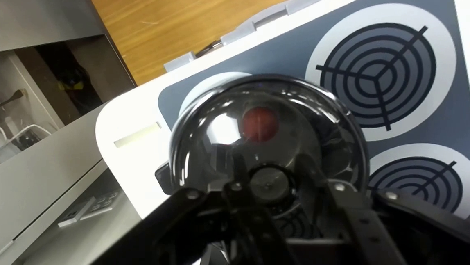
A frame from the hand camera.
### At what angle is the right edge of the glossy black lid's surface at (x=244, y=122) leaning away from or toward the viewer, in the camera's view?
4 deg toward

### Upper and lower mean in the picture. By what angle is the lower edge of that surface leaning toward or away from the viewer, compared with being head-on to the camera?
2 deg away

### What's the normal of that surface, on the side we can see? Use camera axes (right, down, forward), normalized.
[-0.10, 0.06, -0.99]

